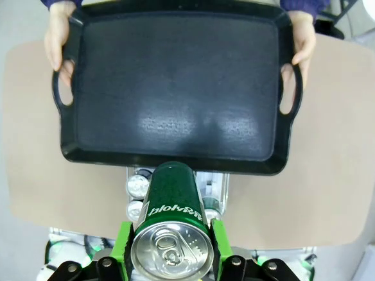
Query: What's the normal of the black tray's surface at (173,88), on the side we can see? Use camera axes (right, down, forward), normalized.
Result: (-0.07, 0.09, -0.99)
